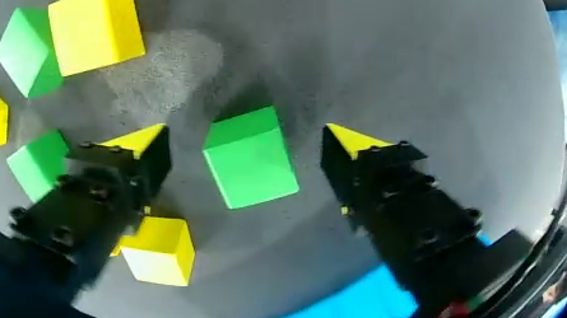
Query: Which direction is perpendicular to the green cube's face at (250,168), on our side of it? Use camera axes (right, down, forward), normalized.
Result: [0.13, 0.44, -0.89]
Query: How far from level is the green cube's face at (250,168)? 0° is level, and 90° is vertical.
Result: 2 deg
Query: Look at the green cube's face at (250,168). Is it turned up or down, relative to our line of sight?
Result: Down
